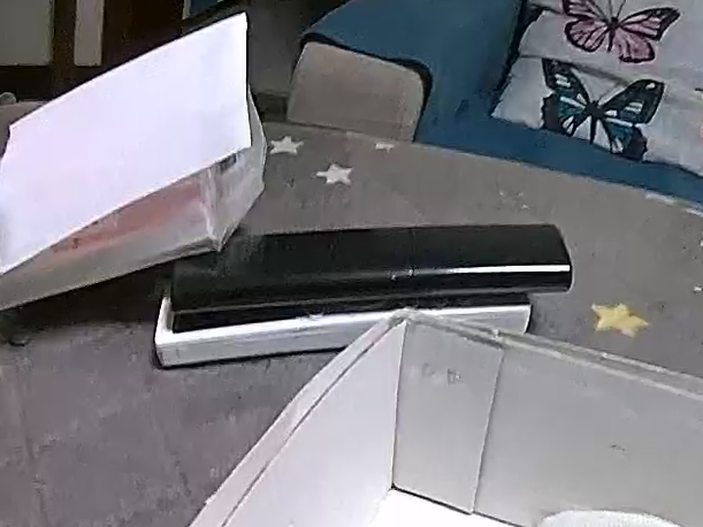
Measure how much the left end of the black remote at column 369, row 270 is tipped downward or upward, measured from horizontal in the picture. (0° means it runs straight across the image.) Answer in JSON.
{"direction": "down", "degrees": 5}
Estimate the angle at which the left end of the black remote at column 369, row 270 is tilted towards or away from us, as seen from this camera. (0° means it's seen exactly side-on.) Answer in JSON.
{"direction": "towards", "degrees": 4}
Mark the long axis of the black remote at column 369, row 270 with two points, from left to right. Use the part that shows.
column 169, row 292 and column 572, row 260
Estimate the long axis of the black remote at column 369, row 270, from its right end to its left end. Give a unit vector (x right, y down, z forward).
(-1.00, 0.04, -0.04)
